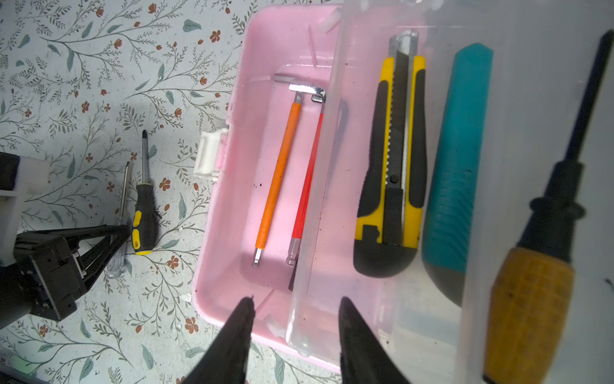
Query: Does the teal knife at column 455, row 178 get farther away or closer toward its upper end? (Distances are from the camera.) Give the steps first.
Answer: Ends: upper column 475, row 43; lower column 436, row 298
Axis, lower to upper (right, down, forward): [0.24, -0.97, 0.11]
Result: farther away
